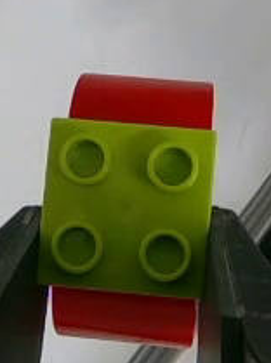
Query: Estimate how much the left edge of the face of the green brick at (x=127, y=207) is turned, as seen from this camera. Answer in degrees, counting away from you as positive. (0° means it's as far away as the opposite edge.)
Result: 3
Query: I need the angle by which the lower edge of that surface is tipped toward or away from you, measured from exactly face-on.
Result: 0 deg
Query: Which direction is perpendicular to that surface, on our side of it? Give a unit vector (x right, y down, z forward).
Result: [-0.04, -0.04, -1.00]
